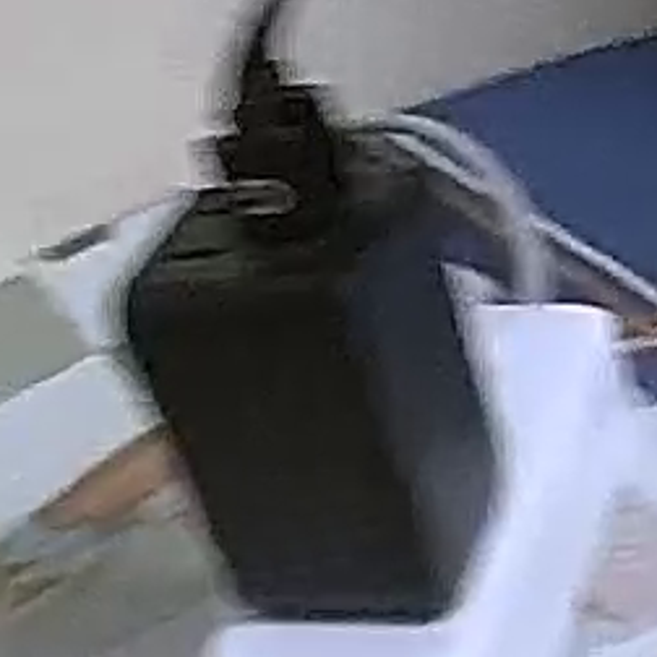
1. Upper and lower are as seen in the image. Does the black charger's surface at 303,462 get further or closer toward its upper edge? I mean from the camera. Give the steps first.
Normal (right, down, forward): (-0.23, 0.56, -0.80)
Result: closer
